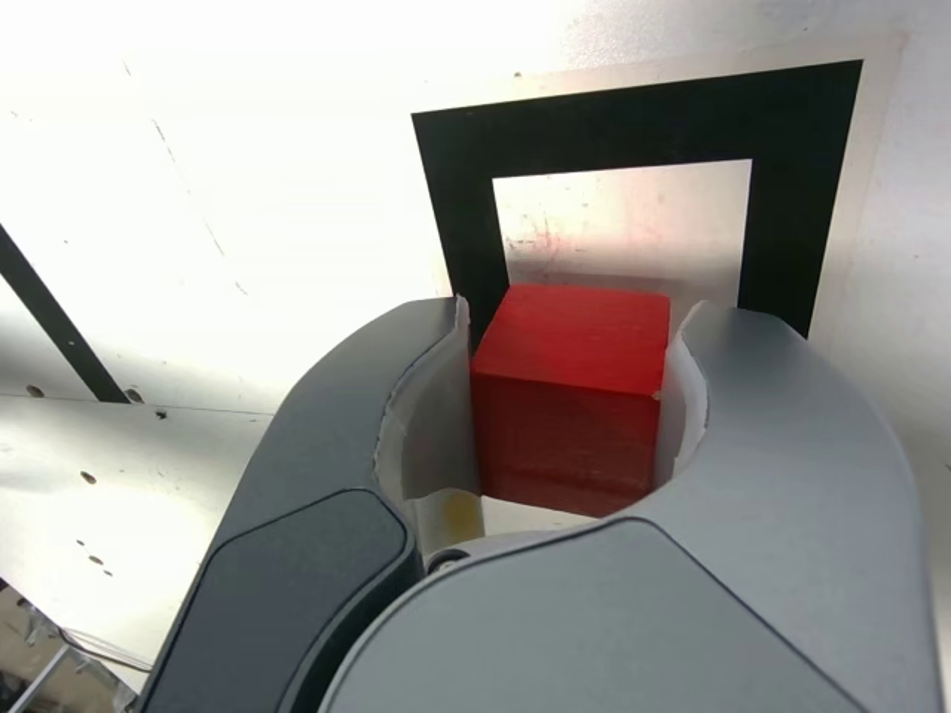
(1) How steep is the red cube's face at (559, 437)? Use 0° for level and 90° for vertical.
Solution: 8 degrees
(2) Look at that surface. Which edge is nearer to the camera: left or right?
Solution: right
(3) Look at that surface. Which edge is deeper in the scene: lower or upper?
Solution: lower
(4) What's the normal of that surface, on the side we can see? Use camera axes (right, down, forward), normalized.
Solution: (-0.30, 0.49, -0.82)
